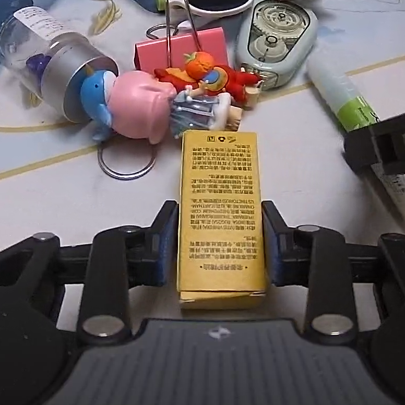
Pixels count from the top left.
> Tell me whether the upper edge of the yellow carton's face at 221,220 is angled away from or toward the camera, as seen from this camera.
Away.
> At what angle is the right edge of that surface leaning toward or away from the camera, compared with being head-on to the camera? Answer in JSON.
{"direction": "away", "degrees": 4}
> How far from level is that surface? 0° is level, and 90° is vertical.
3°.
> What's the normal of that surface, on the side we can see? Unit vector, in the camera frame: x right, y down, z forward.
(0.02, -0.41, -0.91)
